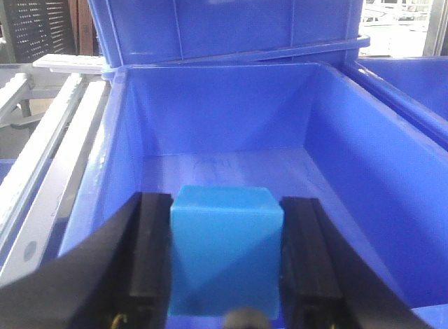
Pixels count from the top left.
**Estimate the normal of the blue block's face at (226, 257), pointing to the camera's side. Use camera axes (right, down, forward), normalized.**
x=0.03, y=0.28, z=-0.96

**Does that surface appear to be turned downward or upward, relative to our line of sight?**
downward

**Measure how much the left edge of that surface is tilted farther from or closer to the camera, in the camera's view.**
2° closer to the camera

